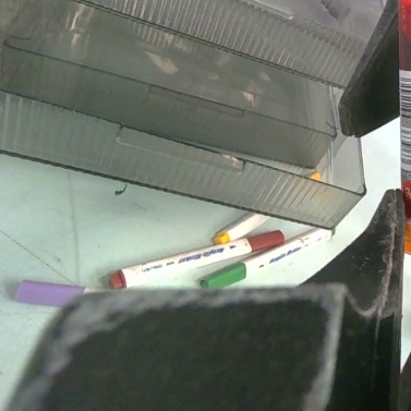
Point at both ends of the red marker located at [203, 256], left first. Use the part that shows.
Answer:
[109, 280] and [283, 236]
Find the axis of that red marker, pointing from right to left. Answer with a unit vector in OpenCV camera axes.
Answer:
x=-0.90, y=0.15, z=-0.40
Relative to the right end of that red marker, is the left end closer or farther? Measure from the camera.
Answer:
closer
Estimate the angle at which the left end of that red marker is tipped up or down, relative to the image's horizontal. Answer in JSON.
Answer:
{"direction": "down", "degrees": 14}
